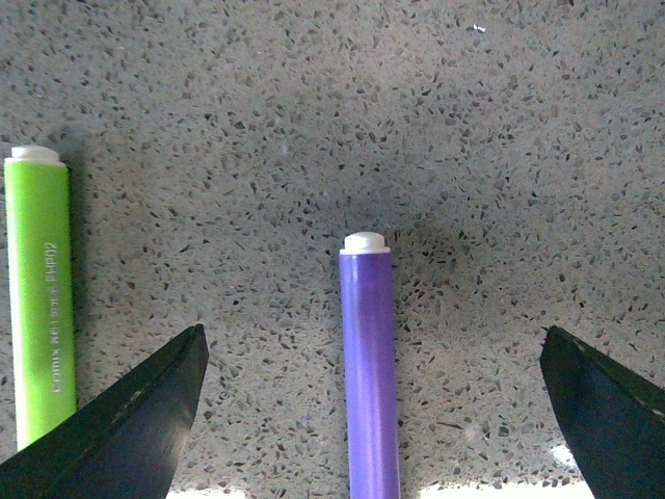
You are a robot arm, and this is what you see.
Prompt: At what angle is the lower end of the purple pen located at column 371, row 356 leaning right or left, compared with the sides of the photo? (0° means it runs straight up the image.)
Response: right by 2°

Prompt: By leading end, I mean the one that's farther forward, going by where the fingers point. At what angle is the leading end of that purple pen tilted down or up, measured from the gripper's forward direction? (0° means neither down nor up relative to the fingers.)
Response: up by 61°

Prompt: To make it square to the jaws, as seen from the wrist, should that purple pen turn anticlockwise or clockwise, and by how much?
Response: turn it clockwise by 4°

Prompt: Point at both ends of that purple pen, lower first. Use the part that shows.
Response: column 375, row 498 and column 367, row 232

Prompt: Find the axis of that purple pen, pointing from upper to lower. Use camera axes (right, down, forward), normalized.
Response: x=0.04, y=1.00, z=0.01

